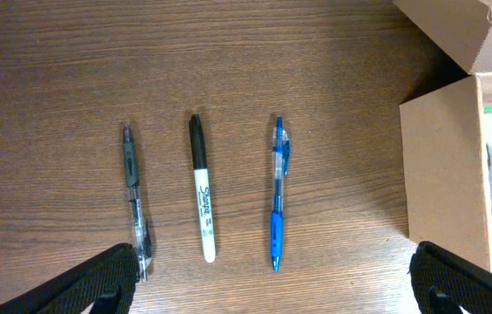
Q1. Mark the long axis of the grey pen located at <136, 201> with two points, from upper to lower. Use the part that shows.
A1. <124, 124> and <148, 280>

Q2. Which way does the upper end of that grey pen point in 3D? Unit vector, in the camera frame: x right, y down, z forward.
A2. [-0.15, -0.99, 0.02]

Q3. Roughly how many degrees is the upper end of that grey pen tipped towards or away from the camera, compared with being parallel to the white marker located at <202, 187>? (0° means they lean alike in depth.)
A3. 1° away from the camera

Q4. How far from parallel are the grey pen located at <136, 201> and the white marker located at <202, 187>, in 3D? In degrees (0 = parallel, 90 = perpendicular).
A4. 2°

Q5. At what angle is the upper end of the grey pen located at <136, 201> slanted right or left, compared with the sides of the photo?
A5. 9° left

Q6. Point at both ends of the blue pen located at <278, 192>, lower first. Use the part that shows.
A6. <274, 271> and <282, 117>

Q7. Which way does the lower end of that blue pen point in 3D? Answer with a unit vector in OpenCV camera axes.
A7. [-0.06, 1.00, -0.06]

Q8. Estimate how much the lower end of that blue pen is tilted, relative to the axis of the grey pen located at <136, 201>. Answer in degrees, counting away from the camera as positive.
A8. -4

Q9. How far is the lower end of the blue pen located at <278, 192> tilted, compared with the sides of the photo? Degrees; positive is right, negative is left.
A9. -3

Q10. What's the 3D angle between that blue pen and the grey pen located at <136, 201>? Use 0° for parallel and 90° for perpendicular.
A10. 12°

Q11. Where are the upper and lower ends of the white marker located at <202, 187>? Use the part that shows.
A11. <194, 114> and <211, 262>

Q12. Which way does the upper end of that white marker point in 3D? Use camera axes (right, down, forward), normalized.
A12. [-0.11, -0.99, 0.02]

